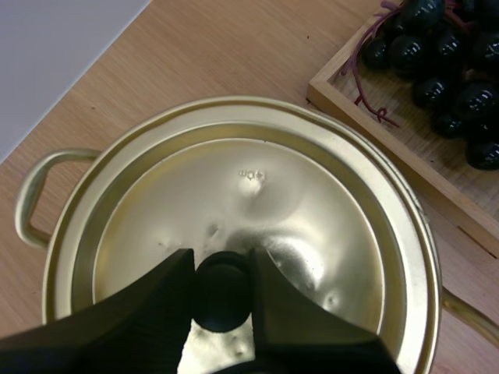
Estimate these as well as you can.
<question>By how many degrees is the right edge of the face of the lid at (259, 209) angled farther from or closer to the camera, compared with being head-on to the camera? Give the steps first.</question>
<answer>Normal (right, down, forward): [-0.13, -0.09, -0.99]
Result: 6 degrees closer to the camera</answer>
